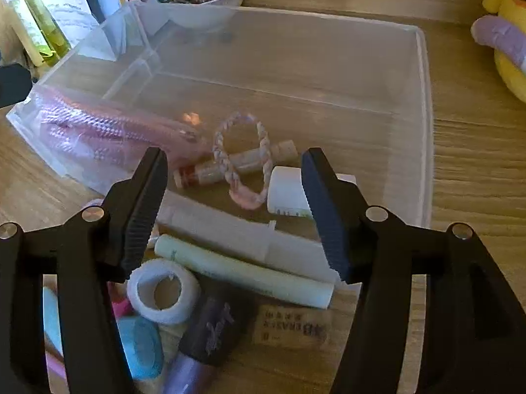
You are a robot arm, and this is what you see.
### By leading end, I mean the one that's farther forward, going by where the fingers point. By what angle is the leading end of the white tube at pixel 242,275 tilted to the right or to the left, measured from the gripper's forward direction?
66° left

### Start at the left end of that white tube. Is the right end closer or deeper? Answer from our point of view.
closer

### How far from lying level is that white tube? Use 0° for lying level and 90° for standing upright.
1°

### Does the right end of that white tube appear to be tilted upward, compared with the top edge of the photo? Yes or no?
no

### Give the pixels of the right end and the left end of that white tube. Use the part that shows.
331,298 and 156,241

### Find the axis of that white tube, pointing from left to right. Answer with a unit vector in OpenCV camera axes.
x=0.94, y=0.26, z=-0.21

